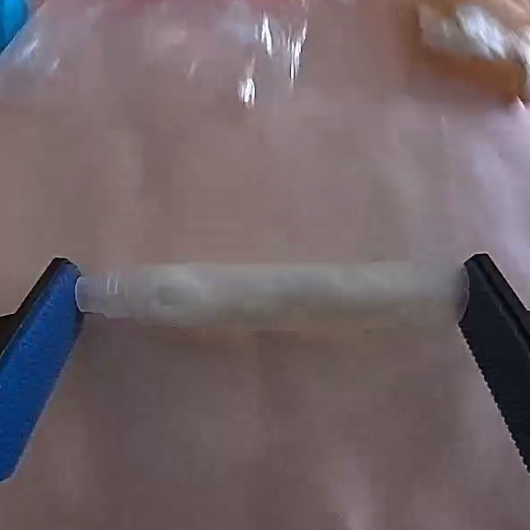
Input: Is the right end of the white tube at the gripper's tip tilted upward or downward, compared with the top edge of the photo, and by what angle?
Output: 1 degree down.
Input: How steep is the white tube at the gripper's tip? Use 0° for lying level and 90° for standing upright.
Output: 1 degree.
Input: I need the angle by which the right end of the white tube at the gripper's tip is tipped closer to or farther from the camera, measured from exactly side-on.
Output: 1 degree closer.
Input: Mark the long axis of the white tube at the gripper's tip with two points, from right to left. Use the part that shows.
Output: x=466, y=292 and x=76, y=287
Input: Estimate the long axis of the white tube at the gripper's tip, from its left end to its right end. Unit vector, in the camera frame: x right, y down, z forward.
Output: (1.00, 0.01, -0.02)
